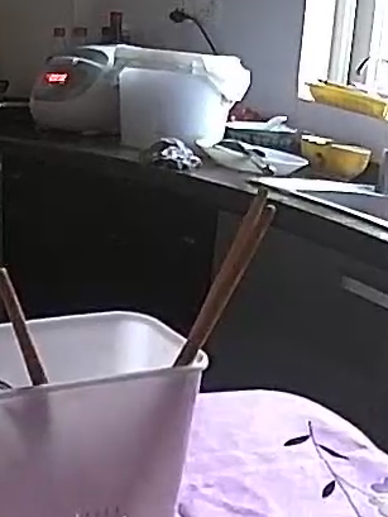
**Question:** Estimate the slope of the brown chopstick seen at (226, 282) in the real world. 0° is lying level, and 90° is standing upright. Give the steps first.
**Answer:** Ends: lower (182, 369); upper (269, 197)
Axis, upper to lower (right, down, forward): (-0.43, 0.90, 0.05)
Up: (0.13, -0.96, -0.26)
Result: 68 degrees

